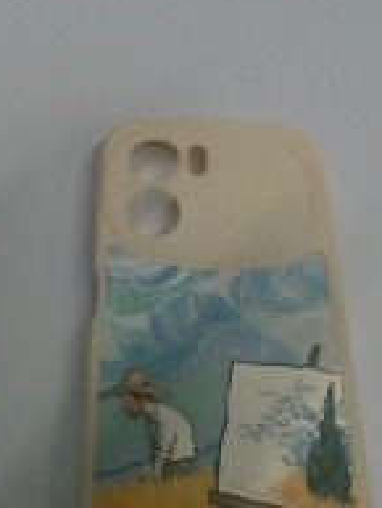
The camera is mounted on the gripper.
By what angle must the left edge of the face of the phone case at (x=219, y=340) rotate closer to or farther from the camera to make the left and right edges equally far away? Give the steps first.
Normal (right, down, forward): [0.12, -0.39, -0.91]
Result: Turn it farther from the camera by 10°

